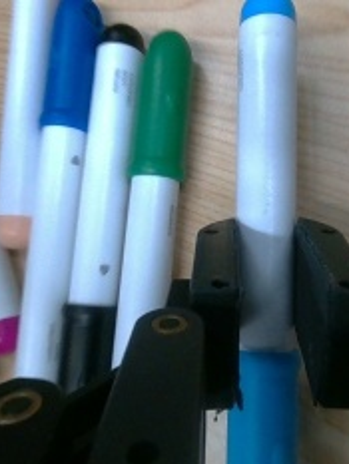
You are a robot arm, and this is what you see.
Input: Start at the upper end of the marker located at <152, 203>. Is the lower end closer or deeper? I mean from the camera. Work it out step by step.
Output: Ends: lower <133, 366>; upper <173, 32>
Axis, upper to lower (right, down, forward): (-0.11, 0.99, -0.09)
Result: closer
